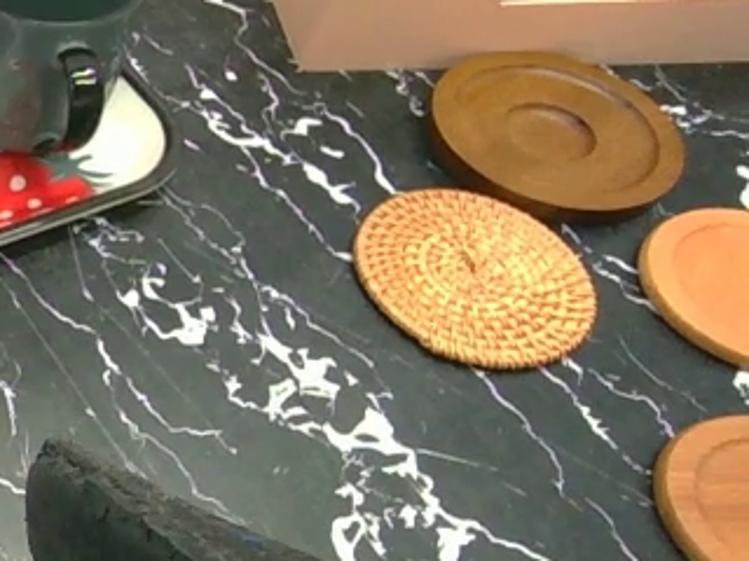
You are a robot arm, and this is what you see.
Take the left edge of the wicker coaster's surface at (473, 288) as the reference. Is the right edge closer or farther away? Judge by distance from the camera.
farther away

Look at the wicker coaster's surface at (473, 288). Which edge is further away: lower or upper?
upper

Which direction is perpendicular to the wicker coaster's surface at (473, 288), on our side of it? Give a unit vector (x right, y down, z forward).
x=0.38, y=-0.60, z=-0.71

